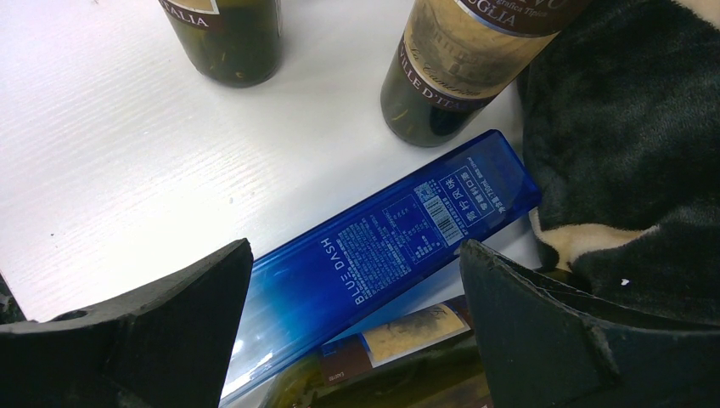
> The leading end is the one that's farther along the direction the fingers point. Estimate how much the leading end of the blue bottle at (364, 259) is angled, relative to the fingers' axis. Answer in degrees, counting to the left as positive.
-56
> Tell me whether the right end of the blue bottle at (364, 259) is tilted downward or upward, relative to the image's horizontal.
up
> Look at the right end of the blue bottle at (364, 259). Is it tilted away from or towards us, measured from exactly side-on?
away
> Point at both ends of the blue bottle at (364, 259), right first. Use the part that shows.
(515, 152) and (201, 373)
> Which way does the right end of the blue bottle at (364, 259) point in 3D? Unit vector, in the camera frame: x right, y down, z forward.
[0.81, -0.54, 0.21]
